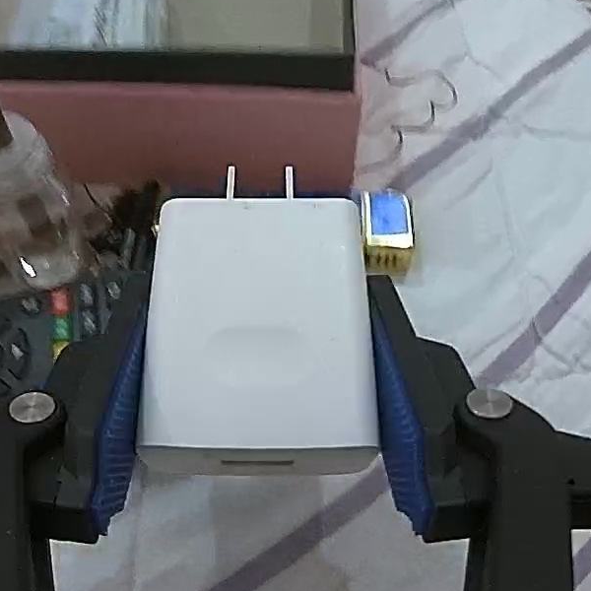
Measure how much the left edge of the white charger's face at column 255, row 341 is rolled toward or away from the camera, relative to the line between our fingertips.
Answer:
1 deg away from the camera
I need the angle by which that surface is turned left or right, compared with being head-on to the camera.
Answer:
0 deg
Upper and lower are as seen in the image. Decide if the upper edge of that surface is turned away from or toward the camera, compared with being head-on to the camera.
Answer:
away from the camera
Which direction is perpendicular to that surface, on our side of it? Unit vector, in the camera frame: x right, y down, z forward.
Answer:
[0.05, -0.45, -0.89]
